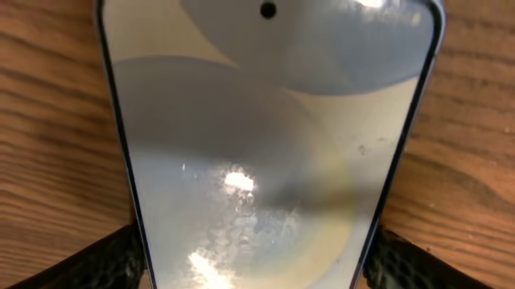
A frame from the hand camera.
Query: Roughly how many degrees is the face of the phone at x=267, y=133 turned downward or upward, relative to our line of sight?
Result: 23° down
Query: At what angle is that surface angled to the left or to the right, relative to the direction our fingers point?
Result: 0°
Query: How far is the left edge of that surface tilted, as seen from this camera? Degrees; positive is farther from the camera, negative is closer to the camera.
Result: -2
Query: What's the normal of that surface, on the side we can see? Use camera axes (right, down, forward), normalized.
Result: x=0.00, y=0.43, z=-0.90
